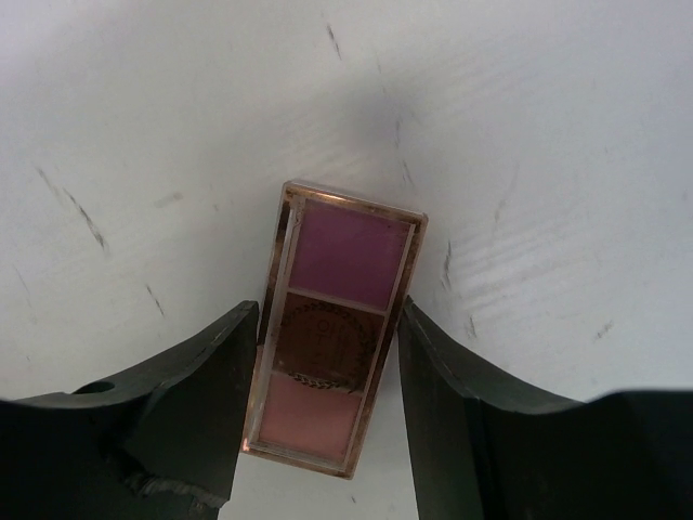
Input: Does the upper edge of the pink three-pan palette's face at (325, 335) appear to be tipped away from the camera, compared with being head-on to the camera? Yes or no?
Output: No.
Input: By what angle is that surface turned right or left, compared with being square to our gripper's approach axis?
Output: 4 degrees left.
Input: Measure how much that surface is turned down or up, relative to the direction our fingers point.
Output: 34 degrees up.
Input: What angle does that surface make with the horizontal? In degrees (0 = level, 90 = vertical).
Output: 1 degree.
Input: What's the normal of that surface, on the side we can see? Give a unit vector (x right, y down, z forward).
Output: (-0.06, 0.28, -0.96)
